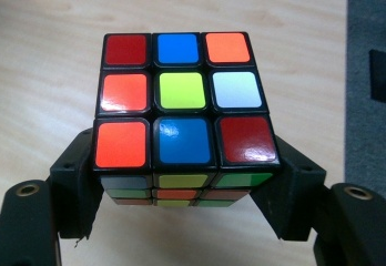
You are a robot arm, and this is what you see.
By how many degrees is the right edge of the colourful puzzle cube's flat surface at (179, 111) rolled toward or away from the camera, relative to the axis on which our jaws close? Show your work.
Normal (right, down, forward): x=0.15, y=-0.40, z=-0.90
Line between the fingertips: x=0.98, y=0.01, z=0.18
Result: 1° toward.

